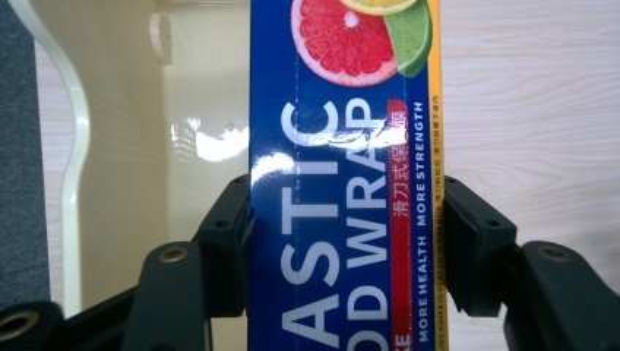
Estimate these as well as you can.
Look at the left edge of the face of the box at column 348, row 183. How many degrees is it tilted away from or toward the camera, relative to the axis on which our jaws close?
1° toward the camera.

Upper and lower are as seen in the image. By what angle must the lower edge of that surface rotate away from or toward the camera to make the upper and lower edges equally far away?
Turn it 4° away from the camera.

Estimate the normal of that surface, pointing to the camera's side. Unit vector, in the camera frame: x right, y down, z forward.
x=0.01, y=-0.09, z=-1.00

